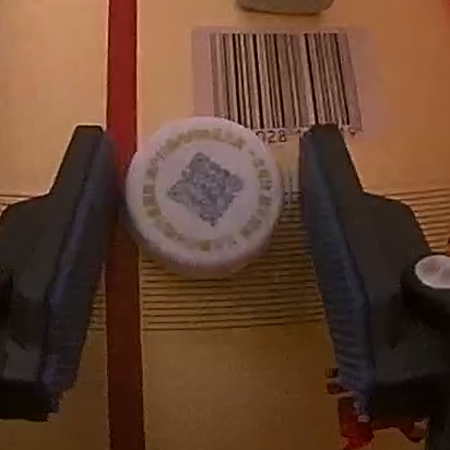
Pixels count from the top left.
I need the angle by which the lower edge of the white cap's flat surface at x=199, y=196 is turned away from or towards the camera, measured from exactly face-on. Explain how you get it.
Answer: Normal (right, down, forward): (0.12, -0.12, -0.99)
Result: 9 degrees towards the camera.
